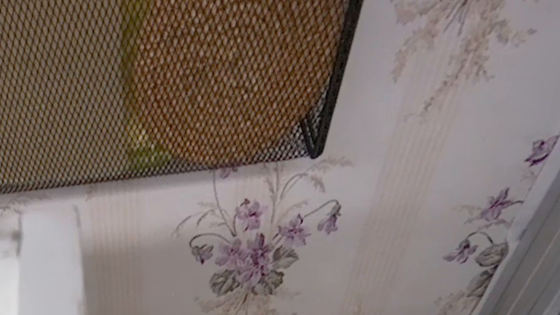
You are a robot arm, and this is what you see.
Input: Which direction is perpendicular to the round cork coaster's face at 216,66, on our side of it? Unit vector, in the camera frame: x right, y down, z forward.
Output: x=0.22, y=0.56, z=-0.80
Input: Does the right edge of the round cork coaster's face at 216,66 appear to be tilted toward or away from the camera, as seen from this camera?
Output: Away.
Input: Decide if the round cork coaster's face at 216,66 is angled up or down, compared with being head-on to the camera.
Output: Down.
